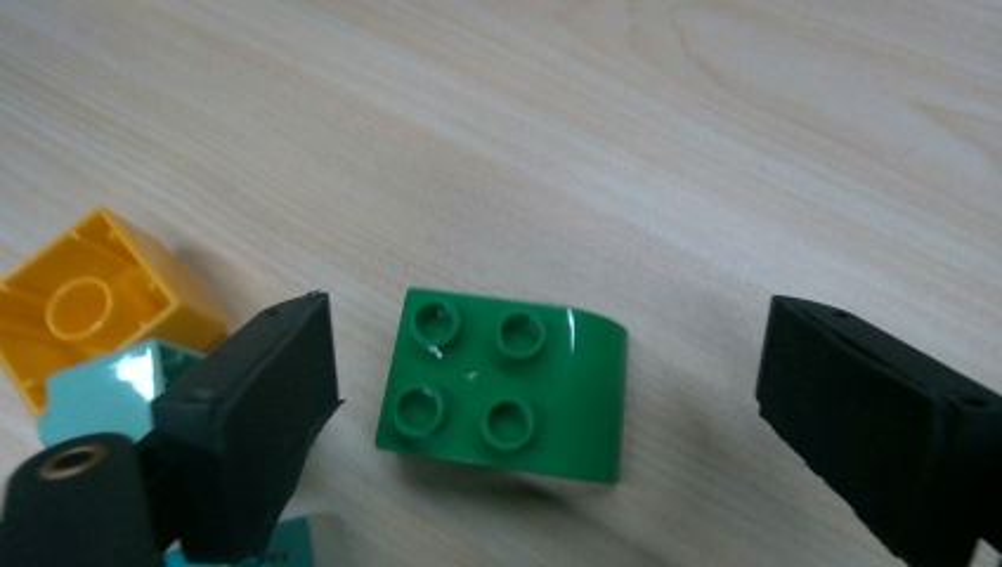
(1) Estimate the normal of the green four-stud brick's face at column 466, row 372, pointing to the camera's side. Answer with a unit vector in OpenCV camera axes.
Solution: (-0.01, -0.31, -0.95)
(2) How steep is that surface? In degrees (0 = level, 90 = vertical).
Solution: 2°
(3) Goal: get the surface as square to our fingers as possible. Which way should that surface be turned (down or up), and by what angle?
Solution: turn it down by 36°
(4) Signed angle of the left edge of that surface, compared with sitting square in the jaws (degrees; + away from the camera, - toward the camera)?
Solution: 1
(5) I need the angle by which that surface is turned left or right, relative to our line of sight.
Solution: left by 5°
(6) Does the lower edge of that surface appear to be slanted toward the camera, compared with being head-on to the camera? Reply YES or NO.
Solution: YES
